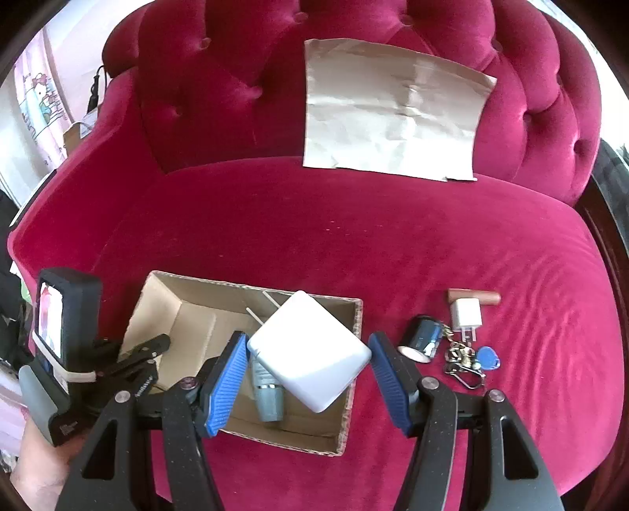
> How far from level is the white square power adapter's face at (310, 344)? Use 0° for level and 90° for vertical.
10°.
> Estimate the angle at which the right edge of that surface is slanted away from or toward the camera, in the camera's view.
Toward by 1°.
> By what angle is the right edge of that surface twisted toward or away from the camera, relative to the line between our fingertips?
Toward by 1°.
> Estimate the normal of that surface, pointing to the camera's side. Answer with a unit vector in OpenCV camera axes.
x=0.00, y=-0.45, z=-0.89
